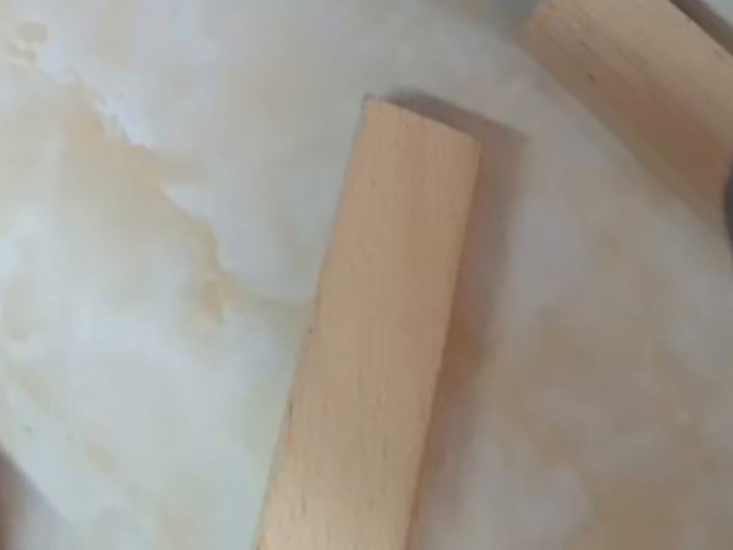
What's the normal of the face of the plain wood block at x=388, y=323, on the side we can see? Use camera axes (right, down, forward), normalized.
x=0.00, y=-0.11, z=-0.99
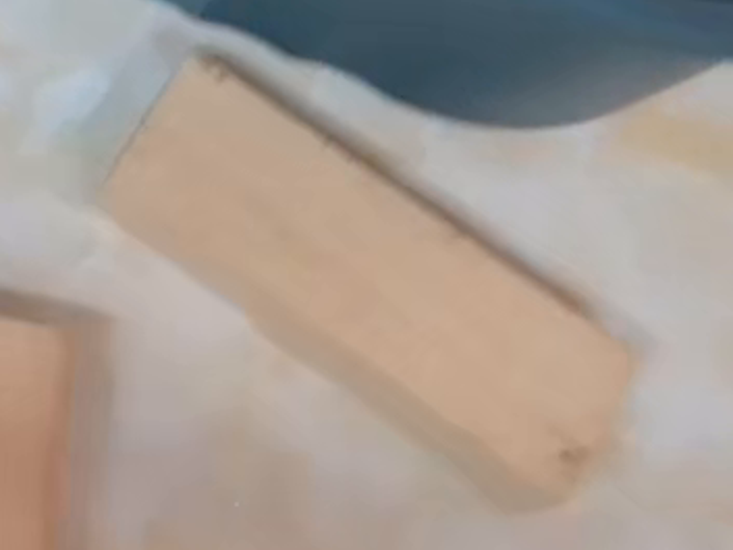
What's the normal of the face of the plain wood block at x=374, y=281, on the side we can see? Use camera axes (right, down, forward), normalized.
x=0.36, y=-0.19, z=-0.92
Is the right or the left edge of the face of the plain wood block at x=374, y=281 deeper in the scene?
right
